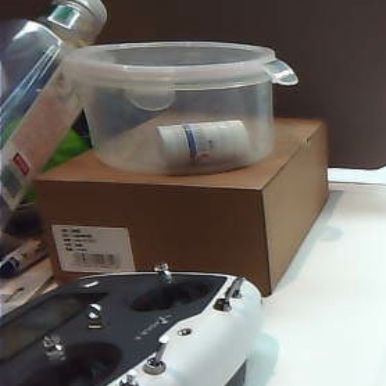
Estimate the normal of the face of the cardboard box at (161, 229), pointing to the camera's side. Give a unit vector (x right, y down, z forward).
(-0.36, 0.33, -0.87)
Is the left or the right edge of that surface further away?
Left
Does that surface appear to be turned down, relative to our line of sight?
Yes
